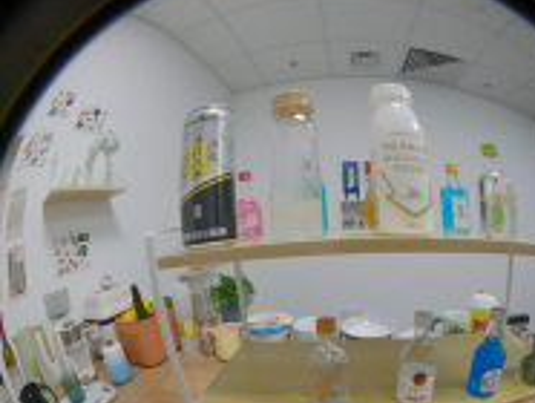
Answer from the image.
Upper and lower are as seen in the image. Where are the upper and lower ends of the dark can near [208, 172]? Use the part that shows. [210, 105] and [212, 242]
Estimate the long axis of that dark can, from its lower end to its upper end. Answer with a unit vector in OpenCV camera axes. (-0.08, -0.99, 0.13)
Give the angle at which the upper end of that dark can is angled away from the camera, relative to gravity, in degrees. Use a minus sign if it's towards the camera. 0
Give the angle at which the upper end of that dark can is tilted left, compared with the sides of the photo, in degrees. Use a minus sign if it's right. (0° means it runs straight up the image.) 0
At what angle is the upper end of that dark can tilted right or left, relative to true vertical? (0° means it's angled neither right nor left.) 1° left
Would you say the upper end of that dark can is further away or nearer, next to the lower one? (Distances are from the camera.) Further away
